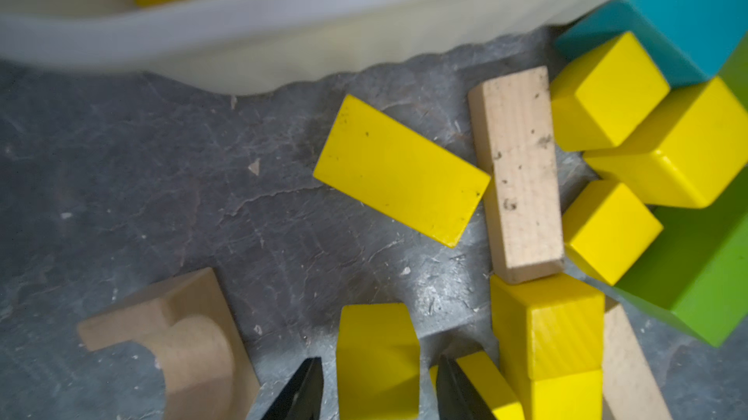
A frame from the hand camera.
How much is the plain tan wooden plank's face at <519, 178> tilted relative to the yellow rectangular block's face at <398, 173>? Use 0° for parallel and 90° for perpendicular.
3°
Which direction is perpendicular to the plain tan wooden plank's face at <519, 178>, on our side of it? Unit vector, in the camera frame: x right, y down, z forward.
(0.02, 0.13, -0.99)
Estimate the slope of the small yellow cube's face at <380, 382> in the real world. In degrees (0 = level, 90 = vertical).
8°
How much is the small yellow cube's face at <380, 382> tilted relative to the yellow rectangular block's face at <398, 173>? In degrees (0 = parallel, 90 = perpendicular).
7°
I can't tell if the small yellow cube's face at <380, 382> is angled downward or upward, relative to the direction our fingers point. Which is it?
Up
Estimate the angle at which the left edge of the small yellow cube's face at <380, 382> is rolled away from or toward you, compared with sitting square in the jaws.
6° toward
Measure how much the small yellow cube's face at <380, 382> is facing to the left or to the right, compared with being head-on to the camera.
8° right
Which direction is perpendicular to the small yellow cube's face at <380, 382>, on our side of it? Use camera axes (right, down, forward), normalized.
(0.10, -0.01, -1.00)
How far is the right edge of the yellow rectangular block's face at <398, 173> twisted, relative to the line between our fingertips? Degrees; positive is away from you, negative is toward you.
3
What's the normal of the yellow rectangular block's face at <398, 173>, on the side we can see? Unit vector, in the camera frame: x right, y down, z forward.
(0.05, 0.10, -0.99)
